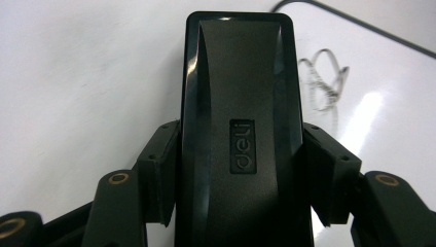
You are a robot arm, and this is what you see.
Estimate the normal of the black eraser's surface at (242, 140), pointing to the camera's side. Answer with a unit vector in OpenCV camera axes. (0.02, -0.27, -0.96)
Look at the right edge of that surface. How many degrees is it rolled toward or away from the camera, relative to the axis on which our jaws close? Away by 1 degree
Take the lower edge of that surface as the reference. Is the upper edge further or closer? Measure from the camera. Further
